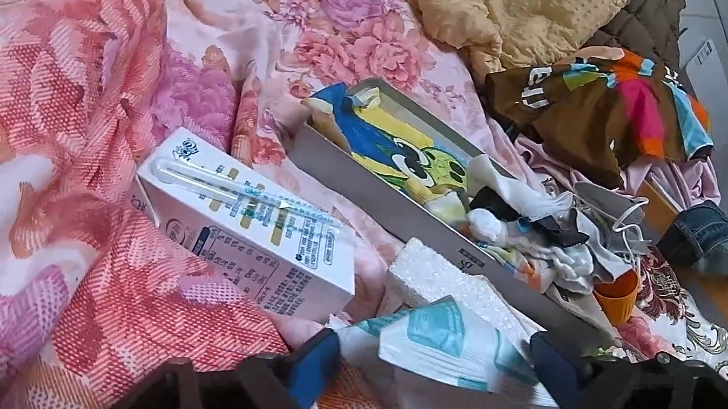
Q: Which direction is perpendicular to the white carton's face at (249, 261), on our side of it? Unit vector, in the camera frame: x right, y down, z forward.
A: [0.10, 0.38, -0.92]
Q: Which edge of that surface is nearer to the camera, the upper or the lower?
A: Upper
